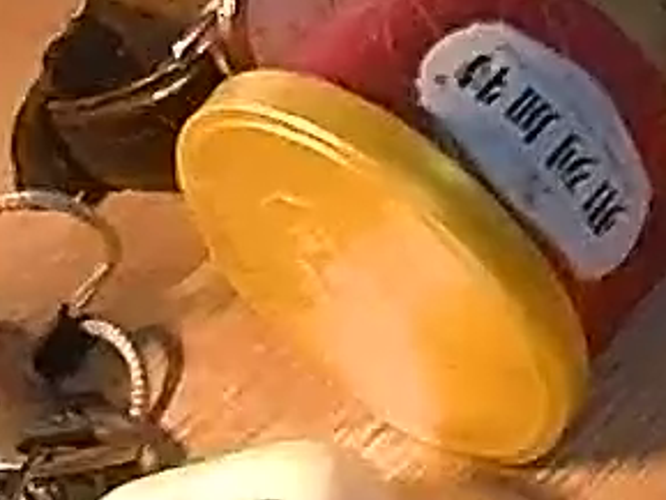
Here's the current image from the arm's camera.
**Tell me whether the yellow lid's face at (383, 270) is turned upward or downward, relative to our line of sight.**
Downward.

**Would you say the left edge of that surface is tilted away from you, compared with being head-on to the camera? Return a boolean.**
True

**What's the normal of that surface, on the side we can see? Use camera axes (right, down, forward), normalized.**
(-0.62, 0.66, -0.43)

